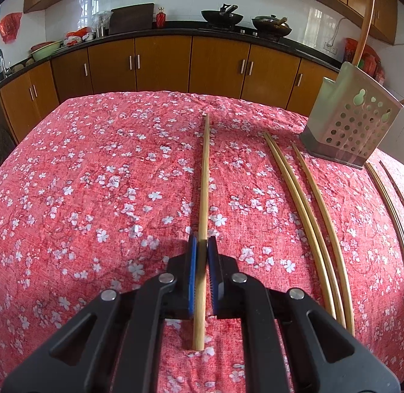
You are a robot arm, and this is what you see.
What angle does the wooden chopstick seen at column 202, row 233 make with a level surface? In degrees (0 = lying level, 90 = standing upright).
1 degree
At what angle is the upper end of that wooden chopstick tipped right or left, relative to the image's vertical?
2 degrees right
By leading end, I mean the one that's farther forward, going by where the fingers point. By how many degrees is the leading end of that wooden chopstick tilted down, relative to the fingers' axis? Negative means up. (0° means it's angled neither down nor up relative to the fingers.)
-36
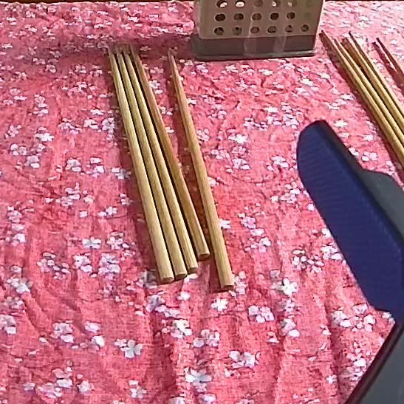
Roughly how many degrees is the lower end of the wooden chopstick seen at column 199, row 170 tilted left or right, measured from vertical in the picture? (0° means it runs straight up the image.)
14 degrees right
